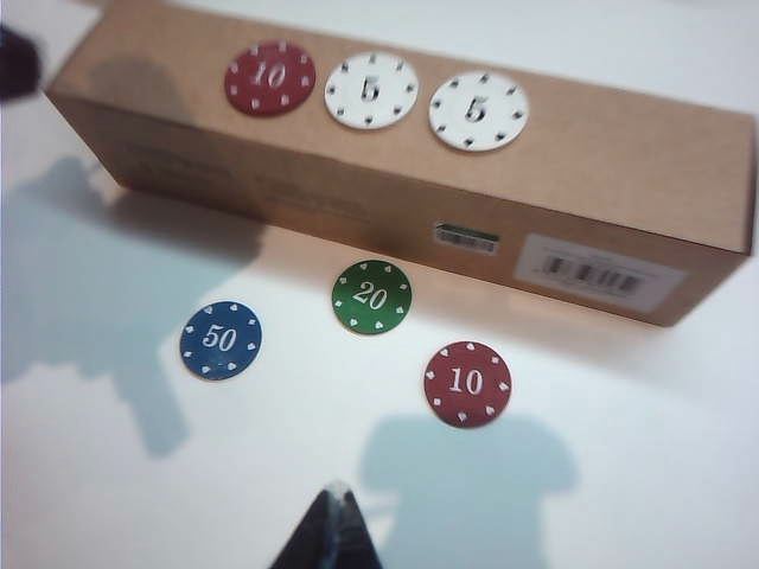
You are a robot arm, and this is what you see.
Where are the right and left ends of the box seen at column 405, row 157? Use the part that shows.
column 753, row 243 and column 49, row 69
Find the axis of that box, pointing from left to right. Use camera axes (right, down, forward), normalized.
x=0.94, y=0.28, z=-0.20
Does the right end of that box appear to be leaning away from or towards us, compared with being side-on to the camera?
towards
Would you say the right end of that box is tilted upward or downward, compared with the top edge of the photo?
down
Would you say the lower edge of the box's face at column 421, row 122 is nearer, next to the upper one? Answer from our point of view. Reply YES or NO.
YES
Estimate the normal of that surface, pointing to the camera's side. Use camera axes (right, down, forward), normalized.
x=-0.10, y=-0.37, z=-0.92
